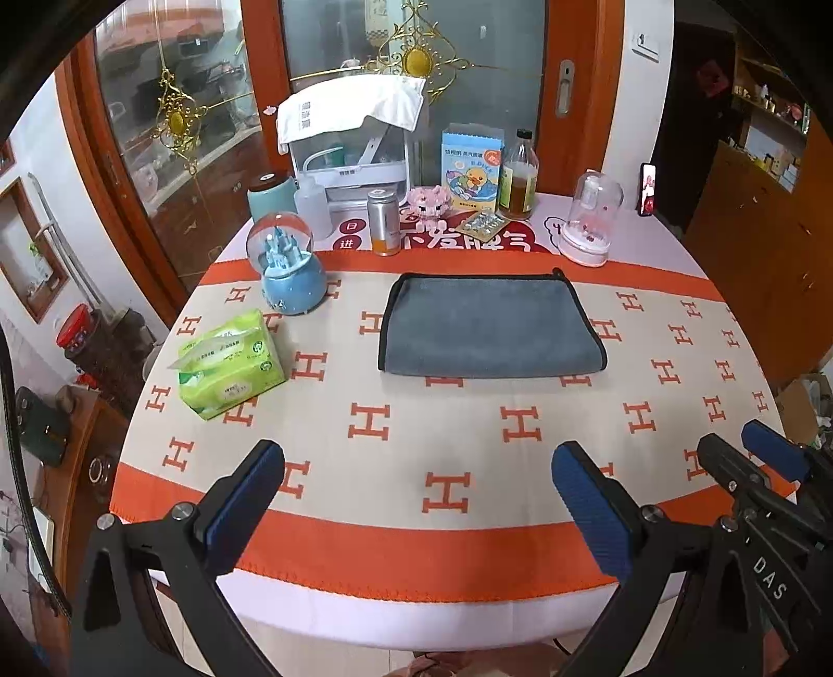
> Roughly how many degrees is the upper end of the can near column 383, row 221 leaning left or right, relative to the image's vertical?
left by 6 degrees
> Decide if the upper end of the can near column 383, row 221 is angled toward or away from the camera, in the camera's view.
toward the camera
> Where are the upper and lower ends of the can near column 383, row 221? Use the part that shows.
column 380, row 188 and column 387, row 255
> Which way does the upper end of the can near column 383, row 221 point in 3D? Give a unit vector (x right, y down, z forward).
[-0.04, -0.72, -0.69]
